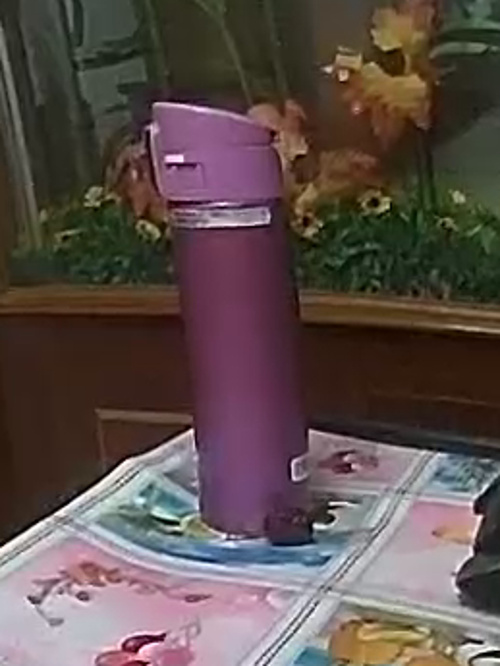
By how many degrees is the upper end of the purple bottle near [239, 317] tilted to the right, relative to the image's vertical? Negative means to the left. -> -5
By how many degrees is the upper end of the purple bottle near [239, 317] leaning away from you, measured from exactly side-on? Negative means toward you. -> -10
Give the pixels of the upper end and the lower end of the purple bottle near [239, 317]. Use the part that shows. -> [211, 98] and [253, 539]
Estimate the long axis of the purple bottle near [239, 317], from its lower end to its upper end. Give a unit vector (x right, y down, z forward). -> [-0.05, -0.98, -0.18]
